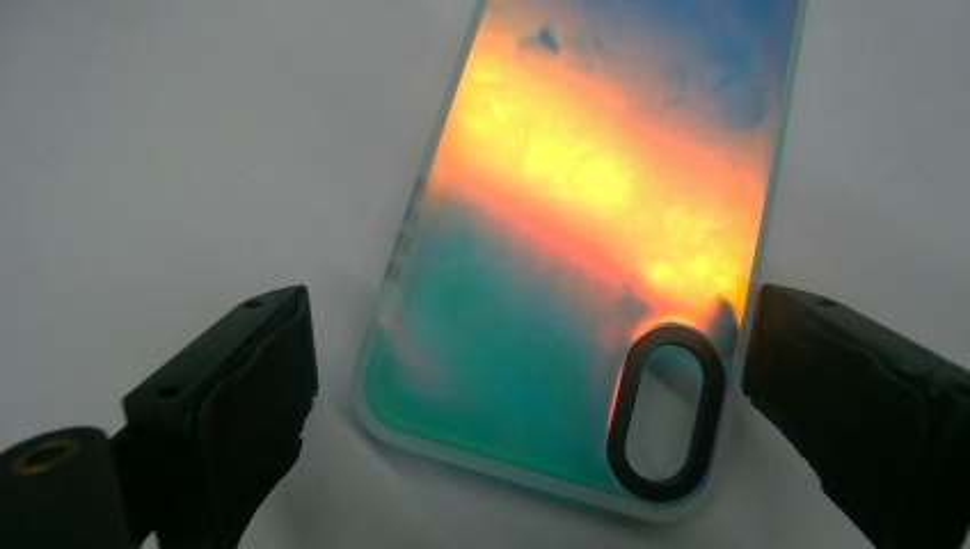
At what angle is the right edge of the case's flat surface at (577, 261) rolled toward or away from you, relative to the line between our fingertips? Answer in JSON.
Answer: {"direction": "toward", "degrees": 3}
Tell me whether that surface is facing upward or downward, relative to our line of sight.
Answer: Up
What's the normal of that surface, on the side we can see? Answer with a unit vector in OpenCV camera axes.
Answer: [-0.04, -0.23, -0.97]
